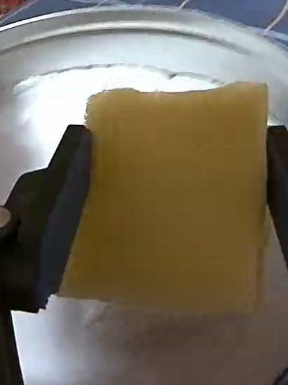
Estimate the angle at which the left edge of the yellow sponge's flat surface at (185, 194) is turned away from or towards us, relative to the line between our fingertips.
14 degrees away
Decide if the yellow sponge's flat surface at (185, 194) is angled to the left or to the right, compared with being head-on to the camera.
Left
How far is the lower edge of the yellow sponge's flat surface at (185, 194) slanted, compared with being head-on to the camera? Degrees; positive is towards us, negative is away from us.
8
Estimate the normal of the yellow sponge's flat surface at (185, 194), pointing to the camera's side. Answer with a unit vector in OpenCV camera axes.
[-0.30, -0.14, -0.94]
